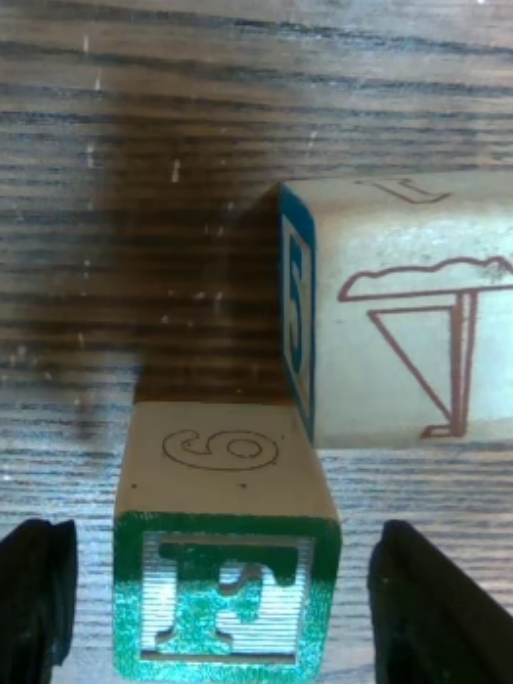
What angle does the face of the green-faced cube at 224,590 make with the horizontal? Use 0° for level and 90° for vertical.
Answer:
3°
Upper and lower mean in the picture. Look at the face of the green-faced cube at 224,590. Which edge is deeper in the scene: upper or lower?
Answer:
Lower
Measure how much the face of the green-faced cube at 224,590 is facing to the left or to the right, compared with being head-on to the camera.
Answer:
3° right
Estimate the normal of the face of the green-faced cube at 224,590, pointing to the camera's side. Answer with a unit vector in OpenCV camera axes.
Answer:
x=0.09, y=0.32, z=-0.94
